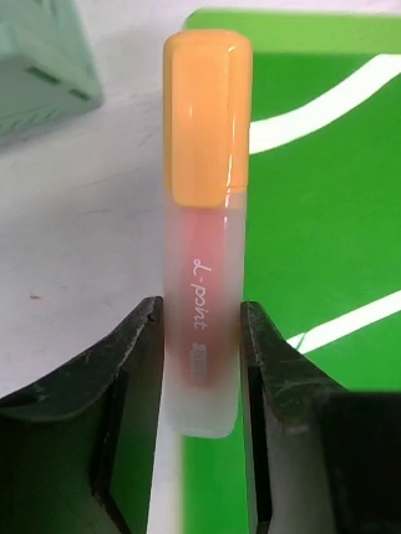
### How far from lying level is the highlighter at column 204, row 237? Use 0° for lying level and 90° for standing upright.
4°.

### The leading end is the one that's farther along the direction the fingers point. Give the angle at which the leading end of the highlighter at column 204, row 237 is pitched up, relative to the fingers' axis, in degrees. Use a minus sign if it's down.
54

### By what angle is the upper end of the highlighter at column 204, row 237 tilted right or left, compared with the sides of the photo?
Right by 1°.

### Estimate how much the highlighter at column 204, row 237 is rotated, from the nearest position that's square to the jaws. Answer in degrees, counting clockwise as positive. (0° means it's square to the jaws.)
2

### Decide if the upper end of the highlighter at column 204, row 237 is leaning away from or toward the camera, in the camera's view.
Toward.

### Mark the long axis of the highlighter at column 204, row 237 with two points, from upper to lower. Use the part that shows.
column 209, row 30 and column 200, row 437

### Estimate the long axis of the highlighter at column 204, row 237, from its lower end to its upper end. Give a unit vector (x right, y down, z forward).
x=0.02, y=-0.96, z=-0.27

